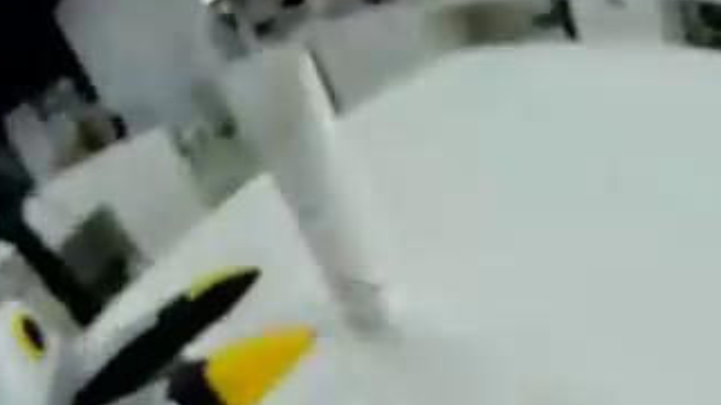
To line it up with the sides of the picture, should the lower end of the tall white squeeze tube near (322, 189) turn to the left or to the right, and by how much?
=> Turn it 22° left
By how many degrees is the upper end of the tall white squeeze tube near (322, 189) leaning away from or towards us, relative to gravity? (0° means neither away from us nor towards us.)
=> 0°
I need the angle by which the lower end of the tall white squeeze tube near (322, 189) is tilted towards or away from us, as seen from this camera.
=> 24° away
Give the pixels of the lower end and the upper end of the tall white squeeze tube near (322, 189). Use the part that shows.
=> (377, 330) and (267, 50)
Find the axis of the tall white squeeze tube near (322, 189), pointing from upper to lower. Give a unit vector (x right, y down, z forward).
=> x=0.30, y=0.86, z=0.42
